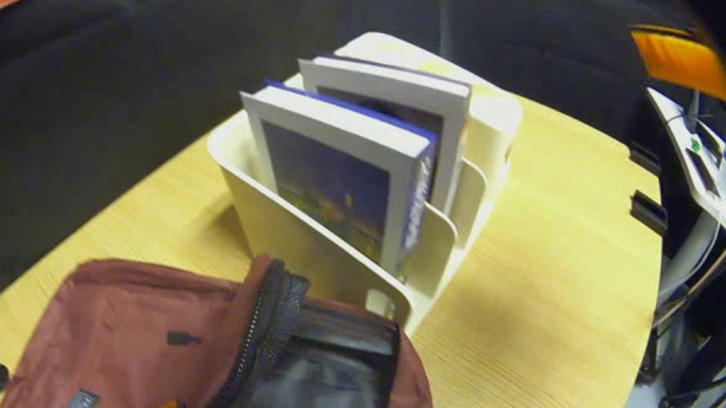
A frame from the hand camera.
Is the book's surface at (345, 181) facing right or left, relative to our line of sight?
left
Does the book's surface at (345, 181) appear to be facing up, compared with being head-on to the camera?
no
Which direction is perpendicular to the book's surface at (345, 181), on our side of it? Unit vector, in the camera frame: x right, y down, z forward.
(-0.61, 0.54, -0.59)
